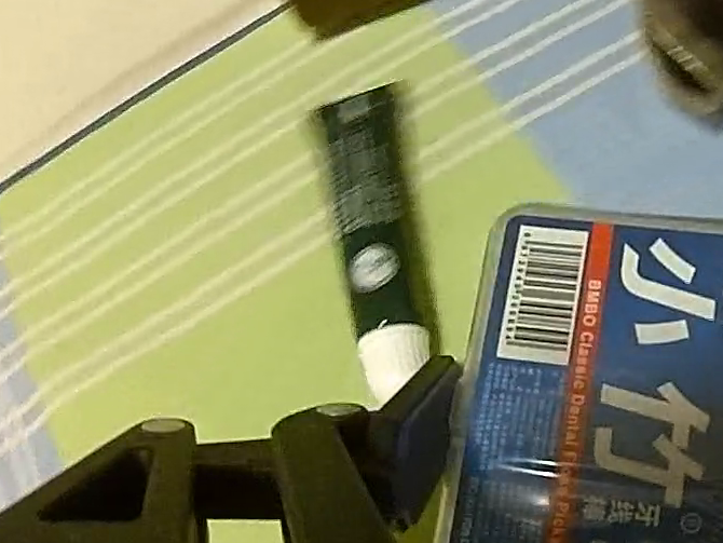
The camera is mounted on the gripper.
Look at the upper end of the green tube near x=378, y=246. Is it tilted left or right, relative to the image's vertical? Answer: left
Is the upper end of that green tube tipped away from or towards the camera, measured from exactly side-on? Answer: away from the camera
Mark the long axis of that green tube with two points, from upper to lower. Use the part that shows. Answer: x=357, y=89 and x=406, y=400
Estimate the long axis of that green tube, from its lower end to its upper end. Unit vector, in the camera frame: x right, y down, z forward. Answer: x=-0.12, y=-0.86, z=0.49
